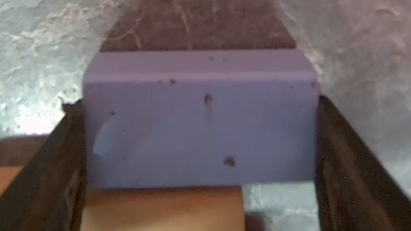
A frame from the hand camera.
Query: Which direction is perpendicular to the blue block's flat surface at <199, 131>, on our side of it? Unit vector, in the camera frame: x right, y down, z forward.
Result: x=0.06, y=0.50, z=-0.86
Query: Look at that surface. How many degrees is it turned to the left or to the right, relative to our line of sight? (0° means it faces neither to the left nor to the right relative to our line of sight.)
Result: right by 3 degrees
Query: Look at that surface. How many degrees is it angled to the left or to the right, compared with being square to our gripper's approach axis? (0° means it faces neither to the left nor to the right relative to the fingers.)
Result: right by 2 degrees
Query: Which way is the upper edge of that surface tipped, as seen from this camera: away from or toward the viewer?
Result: toward
